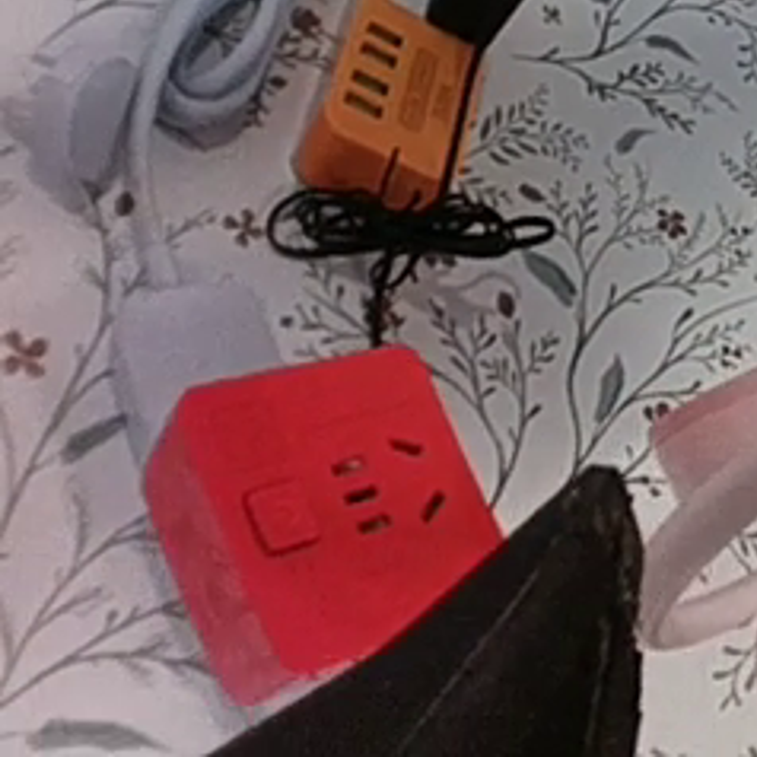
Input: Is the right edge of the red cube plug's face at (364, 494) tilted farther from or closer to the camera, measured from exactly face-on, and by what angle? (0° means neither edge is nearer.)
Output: 19° farther
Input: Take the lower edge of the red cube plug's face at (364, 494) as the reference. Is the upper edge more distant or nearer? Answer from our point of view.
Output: more distant
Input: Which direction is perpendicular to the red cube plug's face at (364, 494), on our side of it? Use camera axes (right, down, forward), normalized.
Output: x=0.33, y=-0.36, z=-0.87
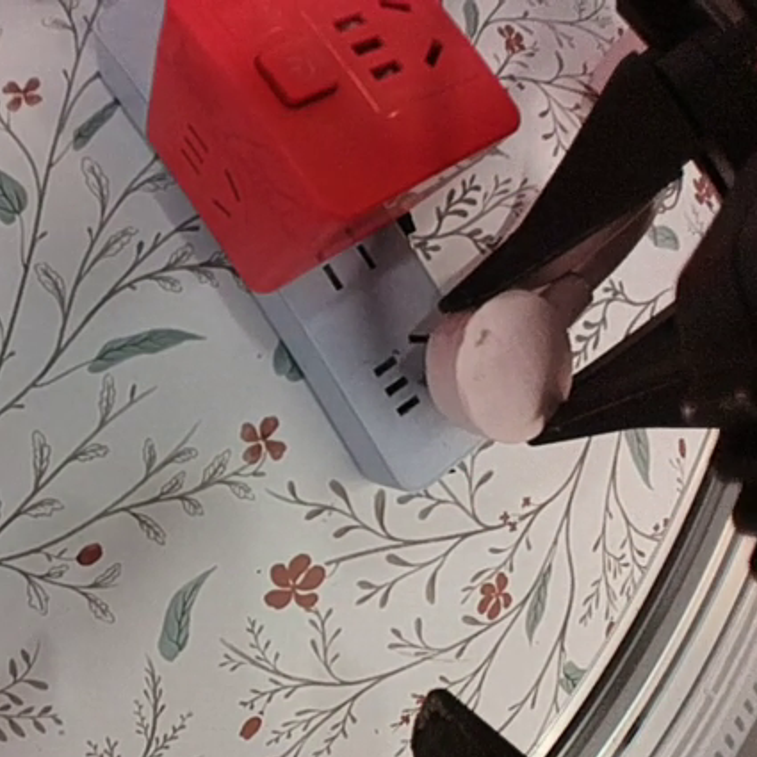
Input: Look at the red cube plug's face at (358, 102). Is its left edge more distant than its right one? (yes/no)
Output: no
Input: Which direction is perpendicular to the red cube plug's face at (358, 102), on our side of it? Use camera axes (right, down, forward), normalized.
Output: x=0.41, y=-0.09, z=-0.91
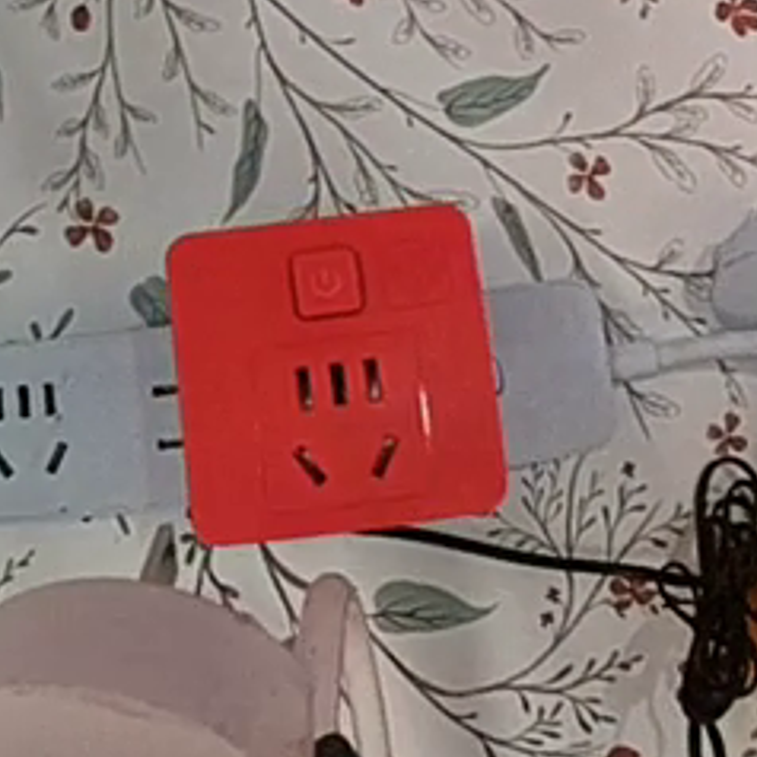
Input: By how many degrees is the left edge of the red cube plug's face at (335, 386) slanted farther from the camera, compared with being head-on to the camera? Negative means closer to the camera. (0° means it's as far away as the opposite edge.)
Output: -5
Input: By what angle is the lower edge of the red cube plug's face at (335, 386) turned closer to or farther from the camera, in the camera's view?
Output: 6° closer
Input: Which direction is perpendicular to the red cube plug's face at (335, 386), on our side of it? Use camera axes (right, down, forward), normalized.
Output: x=0.12, y=-0.10, z=-0.99
